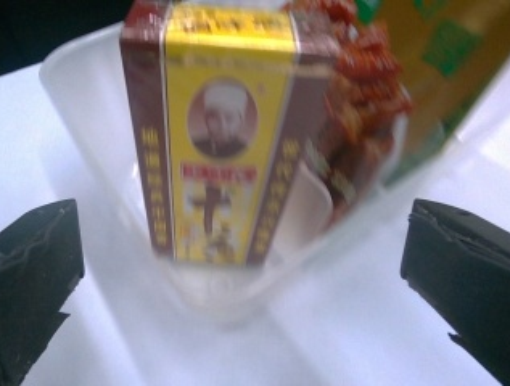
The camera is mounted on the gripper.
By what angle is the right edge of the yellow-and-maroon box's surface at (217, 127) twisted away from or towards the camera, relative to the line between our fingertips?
towards by 5°
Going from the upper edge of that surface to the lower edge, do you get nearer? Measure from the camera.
nope
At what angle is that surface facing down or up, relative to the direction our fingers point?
down by 32°
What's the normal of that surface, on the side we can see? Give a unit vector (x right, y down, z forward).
x=-0.01, y=0.76, z=-0.65
